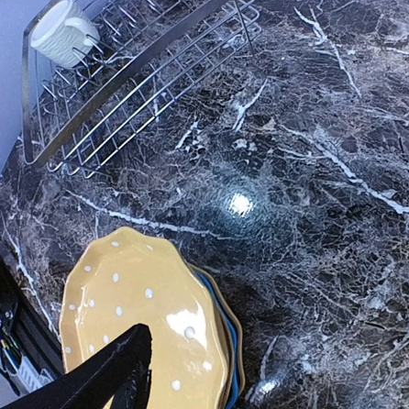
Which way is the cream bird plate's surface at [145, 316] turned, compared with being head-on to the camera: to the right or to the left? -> Left.
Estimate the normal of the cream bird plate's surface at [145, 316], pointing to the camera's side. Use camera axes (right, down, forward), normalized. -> [-0.54, -0.24, -0.80]
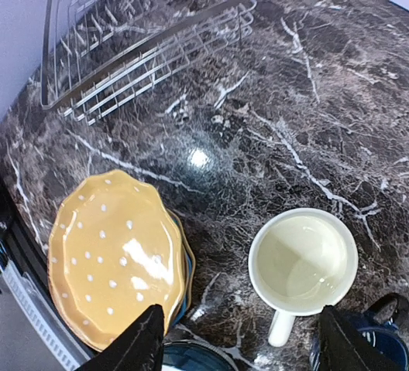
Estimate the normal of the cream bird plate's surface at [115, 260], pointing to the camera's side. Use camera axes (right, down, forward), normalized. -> [-0.37, -0.22, -0.90]
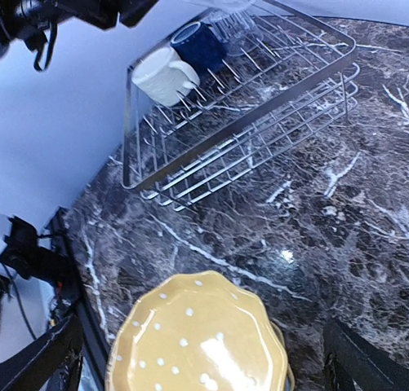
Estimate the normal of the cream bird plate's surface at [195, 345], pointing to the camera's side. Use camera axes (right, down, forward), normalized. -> [-0.60, -0.47, -0.64]
